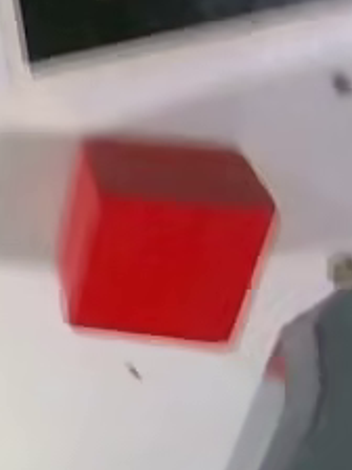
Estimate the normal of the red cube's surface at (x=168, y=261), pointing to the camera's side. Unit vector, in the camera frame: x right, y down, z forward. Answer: [0.16, 0.43, -0.89]
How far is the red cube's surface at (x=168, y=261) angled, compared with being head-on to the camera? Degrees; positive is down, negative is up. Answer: 28
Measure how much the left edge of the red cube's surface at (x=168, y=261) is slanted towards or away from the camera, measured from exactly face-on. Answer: 10 degrees towards the camera.
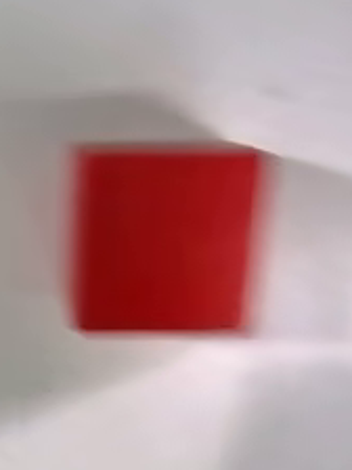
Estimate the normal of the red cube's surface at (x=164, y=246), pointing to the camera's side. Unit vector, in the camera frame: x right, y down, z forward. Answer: [0.17, 0.14, -0.98]
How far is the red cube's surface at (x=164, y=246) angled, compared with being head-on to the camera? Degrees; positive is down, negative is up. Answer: 9
